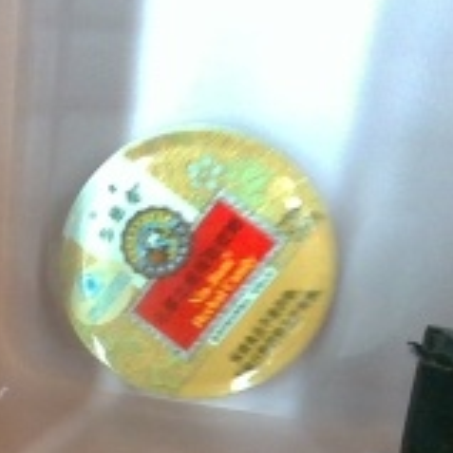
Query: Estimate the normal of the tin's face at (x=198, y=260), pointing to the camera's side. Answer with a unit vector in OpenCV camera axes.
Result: [0.06, 0.12, -0.99]
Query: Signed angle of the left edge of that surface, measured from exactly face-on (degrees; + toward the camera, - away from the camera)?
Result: 1
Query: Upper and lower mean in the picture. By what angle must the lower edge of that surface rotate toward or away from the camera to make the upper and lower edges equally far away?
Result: turn it 10 degrees toward the camera
